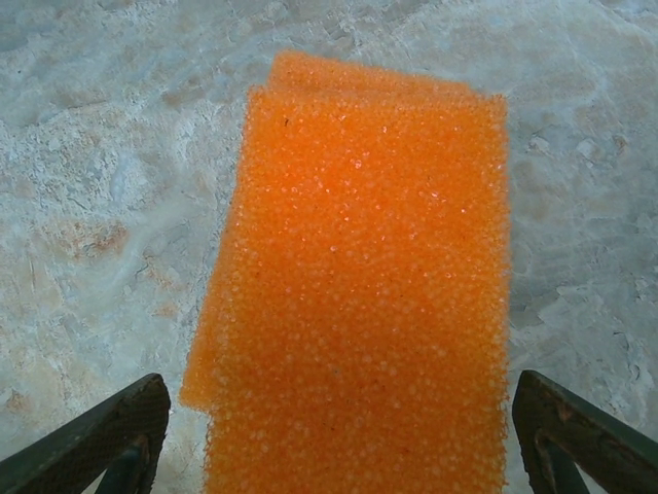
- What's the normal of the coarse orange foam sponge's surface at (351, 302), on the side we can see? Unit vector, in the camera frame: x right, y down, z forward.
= x=-0.08, y=-0.18, z=-0.98
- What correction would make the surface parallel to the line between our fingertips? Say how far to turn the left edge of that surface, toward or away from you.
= Turn it toward me by 3°.
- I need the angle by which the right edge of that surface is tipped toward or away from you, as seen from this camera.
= Toward by 1°.
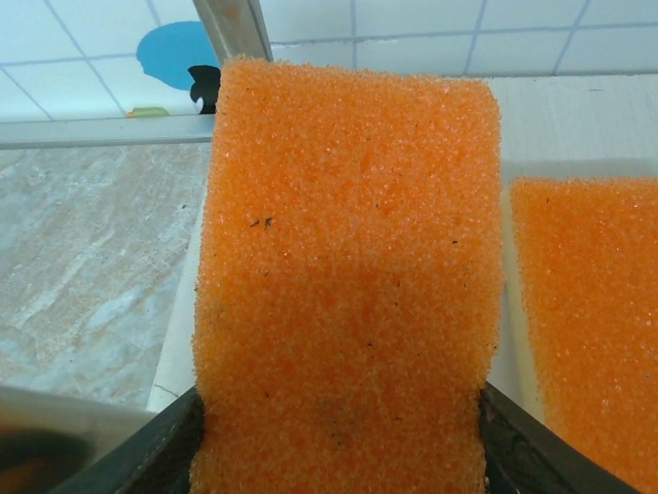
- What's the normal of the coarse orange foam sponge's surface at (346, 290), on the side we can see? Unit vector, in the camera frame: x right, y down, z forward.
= x=0.04, y=-0.19, z=-0.98
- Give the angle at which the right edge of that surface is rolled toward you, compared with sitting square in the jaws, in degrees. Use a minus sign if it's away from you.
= -4
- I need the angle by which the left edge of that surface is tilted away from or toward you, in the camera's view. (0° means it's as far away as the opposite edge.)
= Toward by 5°.
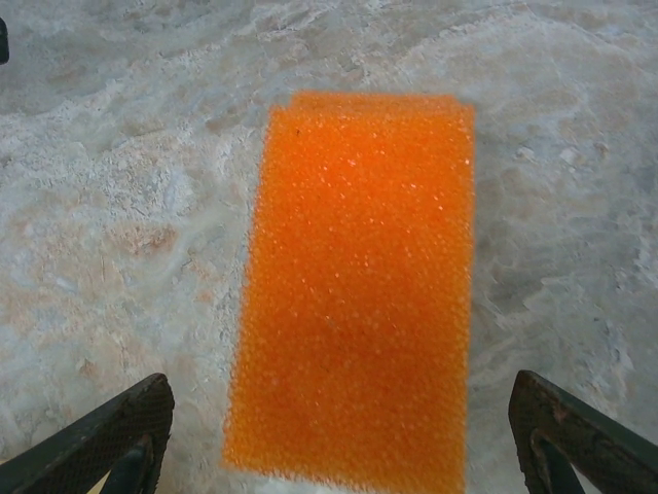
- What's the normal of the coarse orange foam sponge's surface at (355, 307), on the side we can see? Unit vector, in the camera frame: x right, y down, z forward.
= x=-0.18, y=-0.24, z=-0.95
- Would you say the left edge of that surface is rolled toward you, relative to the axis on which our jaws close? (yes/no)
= No.
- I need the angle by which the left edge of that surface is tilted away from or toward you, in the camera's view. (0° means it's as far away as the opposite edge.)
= Away by 7°.
